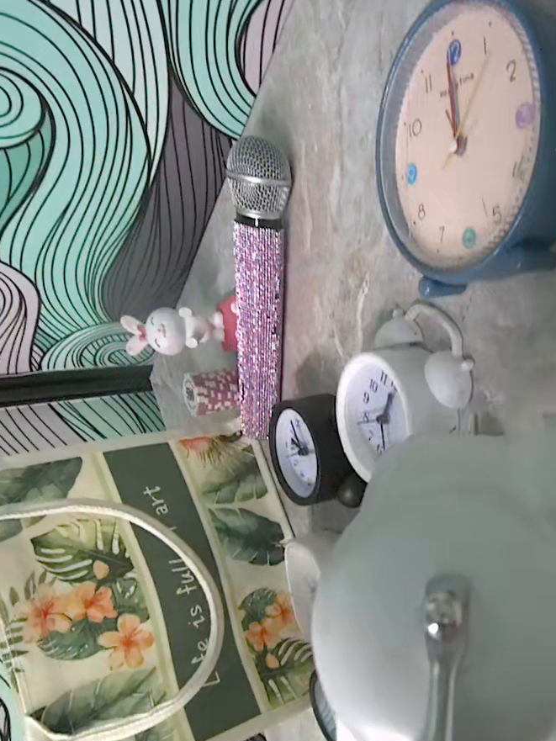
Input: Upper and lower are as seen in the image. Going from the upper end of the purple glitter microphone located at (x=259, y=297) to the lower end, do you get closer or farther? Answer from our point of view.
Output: Farther.
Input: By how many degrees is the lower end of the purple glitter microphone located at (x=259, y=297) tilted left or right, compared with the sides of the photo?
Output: 0°.
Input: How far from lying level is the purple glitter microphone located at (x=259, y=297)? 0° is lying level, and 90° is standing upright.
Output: 5°.
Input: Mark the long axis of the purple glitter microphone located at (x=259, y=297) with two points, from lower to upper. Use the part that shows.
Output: (x=259, y=437) and (x=260, y=137)
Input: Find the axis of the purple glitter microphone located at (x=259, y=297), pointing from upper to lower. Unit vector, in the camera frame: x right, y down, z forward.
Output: x=-0.04, y=0.91, z=0.40
